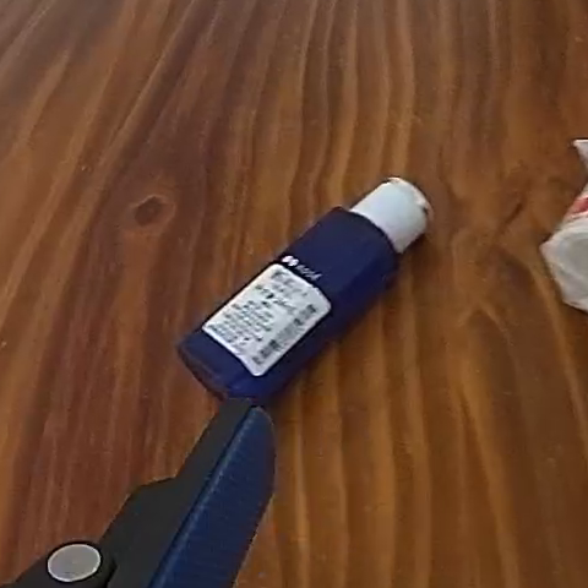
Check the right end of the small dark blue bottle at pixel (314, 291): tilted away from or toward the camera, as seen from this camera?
Away.
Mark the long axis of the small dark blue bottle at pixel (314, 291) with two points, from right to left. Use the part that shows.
(420, 192) and (210, 391)
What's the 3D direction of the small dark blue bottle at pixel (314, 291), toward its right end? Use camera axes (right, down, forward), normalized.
x=0.68, y=-0.63, z=0.37
